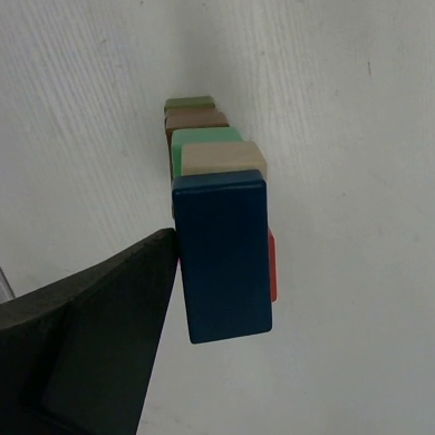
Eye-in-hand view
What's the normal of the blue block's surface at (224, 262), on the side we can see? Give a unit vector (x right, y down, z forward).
(0.03, 0.37, -0.93)

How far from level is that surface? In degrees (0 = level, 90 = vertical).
3 degrees

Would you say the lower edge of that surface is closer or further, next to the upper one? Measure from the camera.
further

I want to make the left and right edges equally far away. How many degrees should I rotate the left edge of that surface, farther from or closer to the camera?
turn it 3 degrees farther from the camera

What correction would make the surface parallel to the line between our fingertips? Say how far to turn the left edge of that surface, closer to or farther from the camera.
turn it 14 degrees farther from the camera

